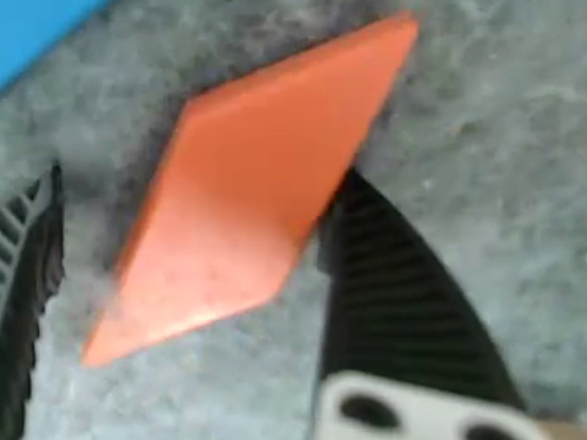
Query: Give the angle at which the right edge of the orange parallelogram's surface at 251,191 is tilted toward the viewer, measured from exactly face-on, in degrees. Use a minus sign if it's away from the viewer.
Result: -10
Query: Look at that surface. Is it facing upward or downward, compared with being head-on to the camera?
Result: down
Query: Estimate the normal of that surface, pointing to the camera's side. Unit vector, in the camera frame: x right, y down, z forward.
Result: [0.18, 0.60, -0.78]
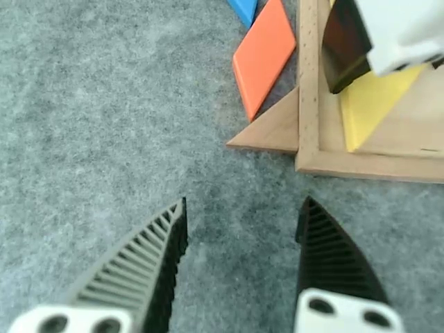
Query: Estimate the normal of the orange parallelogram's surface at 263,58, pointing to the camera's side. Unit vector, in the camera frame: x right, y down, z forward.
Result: [0.00, -0.15, -0.99]
